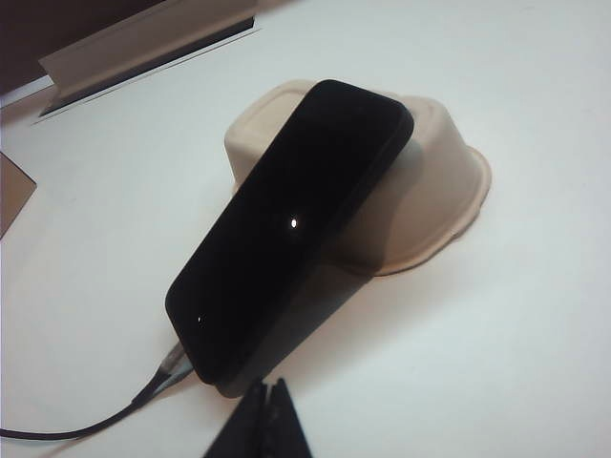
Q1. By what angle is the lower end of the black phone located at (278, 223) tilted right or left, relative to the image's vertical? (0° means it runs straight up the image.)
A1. Left by 35 deg

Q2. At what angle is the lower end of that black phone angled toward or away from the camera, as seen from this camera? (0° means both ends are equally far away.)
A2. Away from the camera by 3 deg

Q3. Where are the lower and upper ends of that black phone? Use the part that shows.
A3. (179, 365) and (374, 84)

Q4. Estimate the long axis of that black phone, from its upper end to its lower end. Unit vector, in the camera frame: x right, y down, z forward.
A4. [-0.57, 0.82, 0.02]

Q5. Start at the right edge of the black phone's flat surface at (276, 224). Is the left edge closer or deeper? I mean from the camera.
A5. Deeper

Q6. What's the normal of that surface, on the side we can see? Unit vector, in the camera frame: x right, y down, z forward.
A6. [-0.55, -0.37, -0.75]

